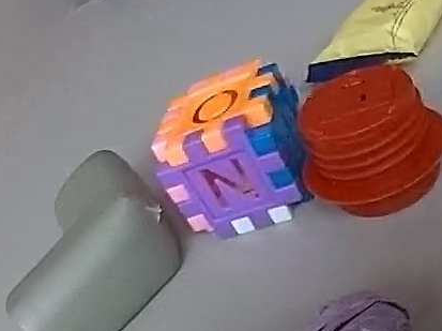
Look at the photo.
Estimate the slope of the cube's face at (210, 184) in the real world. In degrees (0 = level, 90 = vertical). 90°.
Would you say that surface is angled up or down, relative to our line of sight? Down.
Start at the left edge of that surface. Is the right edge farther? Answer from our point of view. No.
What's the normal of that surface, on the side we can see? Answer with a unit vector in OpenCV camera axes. x=-0.16, y=0.61, z=-0.78
